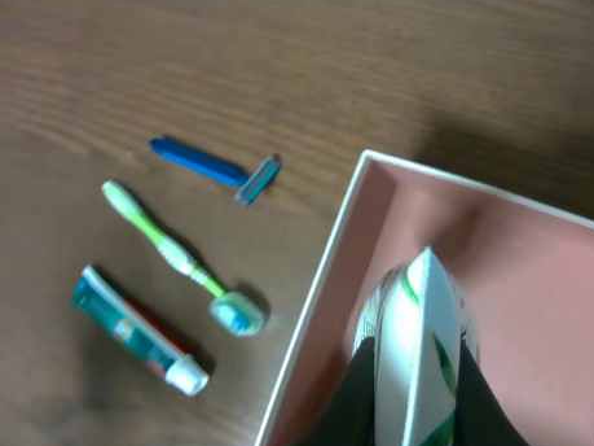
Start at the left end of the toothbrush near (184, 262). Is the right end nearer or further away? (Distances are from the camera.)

Nearer.

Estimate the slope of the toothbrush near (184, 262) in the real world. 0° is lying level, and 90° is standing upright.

2°.

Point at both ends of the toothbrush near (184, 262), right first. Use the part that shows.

(257, 331) and (102, 184)

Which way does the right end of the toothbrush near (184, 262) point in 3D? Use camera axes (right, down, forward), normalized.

[0.69, 0.59, -0.43]

